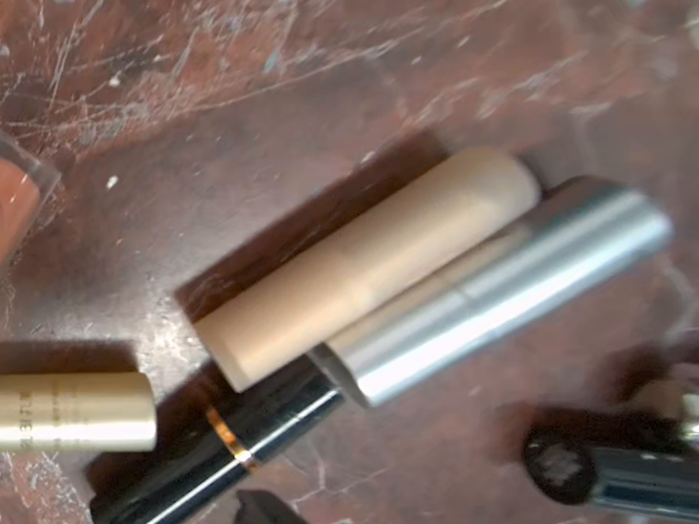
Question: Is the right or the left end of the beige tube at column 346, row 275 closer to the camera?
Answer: left

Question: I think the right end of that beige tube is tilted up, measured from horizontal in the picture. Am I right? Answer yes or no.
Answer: yes

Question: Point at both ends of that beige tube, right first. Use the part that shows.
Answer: column 523, row 165 and column 213, row 359

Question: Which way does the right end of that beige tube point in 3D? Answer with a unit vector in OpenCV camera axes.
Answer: [0.77, -0.56, 0.32]

